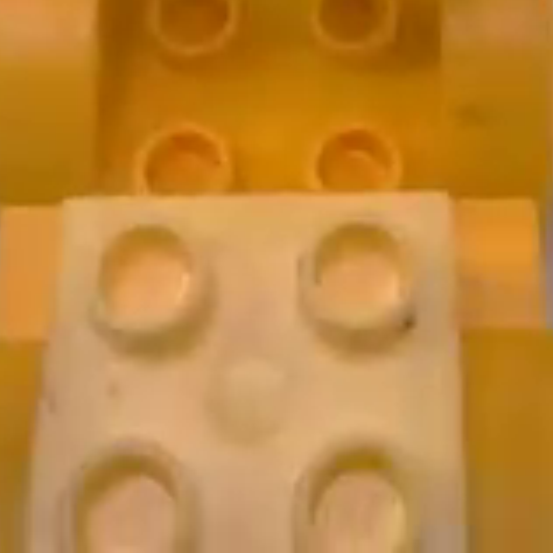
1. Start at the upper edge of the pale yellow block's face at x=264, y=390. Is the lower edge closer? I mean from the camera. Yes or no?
yes
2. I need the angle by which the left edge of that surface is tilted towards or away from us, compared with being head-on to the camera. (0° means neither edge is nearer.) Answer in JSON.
{"direction": "away", "degrees": 2}
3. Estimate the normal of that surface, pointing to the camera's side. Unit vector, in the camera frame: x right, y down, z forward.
[-0.03, -0.33, -0.94]
